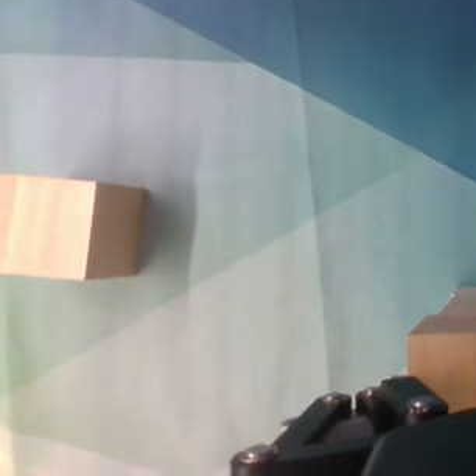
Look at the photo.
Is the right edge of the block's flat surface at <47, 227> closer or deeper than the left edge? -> Closer.
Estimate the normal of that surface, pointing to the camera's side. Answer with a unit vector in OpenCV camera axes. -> [-0.36, -0.01, -0.93]
